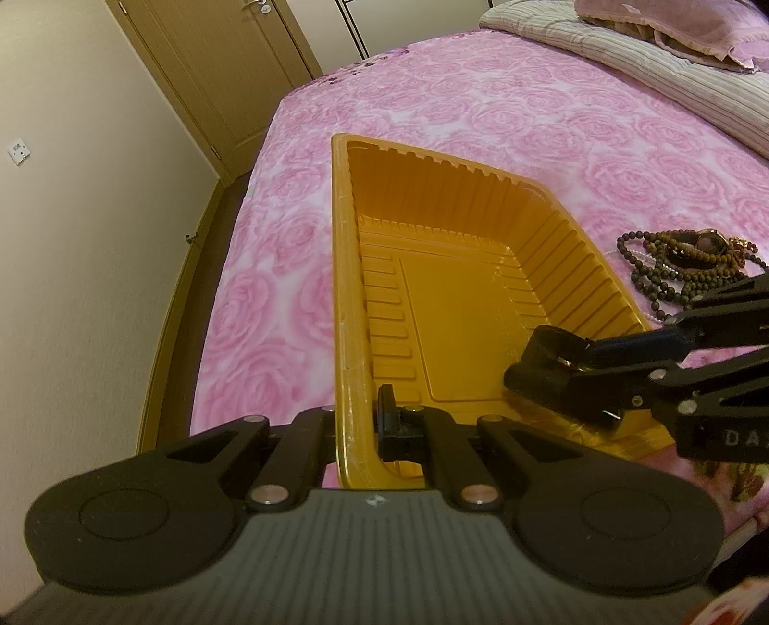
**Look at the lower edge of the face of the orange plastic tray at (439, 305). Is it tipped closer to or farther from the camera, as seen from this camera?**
closer to the camera

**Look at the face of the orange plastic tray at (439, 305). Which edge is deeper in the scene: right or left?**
the right edge

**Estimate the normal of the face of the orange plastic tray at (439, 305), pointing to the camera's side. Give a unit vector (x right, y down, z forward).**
(0.27, -0.64, -0.72)

